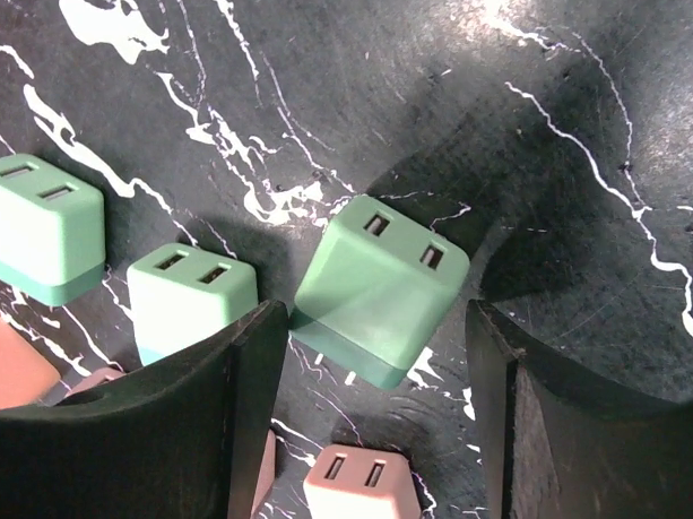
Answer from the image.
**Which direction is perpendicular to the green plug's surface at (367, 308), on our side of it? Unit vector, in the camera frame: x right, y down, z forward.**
[-0.40, 0.40, -0.82]

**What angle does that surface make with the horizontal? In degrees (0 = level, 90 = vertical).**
5°

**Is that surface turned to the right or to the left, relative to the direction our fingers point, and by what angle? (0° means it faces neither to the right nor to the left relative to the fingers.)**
left by 21°

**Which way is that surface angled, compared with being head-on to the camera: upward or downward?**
down

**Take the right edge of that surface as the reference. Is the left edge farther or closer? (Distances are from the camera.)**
farther

